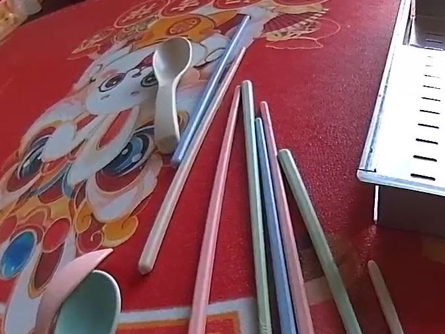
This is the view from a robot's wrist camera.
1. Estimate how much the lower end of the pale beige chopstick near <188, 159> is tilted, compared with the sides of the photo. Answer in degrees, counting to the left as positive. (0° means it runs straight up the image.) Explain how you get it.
Ends: lower <142, 273>; upper <244, 49>
Result: 25
